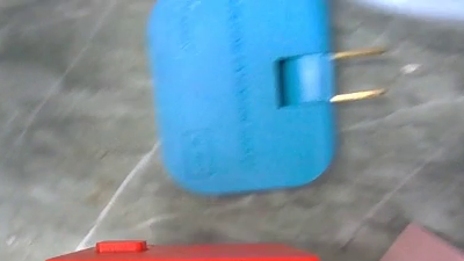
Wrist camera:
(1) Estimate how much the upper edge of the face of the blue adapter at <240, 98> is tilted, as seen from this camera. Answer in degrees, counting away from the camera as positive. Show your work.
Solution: Normal (right, down, forward): x=-0.05, y=-0.01, z=-1.00
Result: 4
